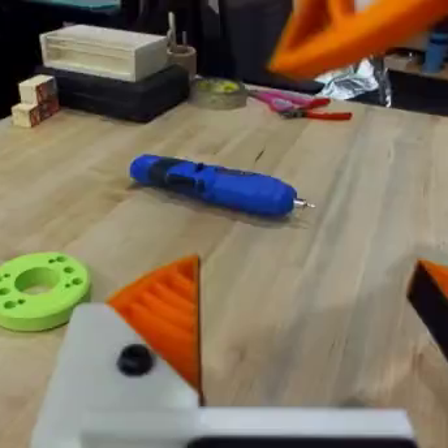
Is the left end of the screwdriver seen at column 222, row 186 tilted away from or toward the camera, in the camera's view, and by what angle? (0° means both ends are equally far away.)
away by 20 degrees
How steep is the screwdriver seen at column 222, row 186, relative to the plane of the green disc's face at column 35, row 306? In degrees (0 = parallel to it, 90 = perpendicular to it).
2 degrees
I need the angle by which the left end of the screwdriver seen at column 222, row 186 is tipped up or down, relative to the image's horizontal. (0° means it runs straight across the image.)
up by 13 degrees
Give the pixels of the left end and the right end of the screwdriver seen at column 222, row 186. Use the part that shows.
column 131, row 164 and column 314, row 207
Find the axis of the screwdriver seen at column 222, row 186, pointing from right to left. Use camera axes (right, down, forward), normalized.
x=-0.92, y=-0.24, z=0.31
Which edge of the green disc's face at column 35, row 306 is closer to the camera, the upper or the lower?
lower
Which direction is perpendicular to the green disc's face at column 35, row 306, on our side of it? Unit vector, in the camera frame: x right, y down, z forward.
x=0.08, y=-0.84, z=-0.54
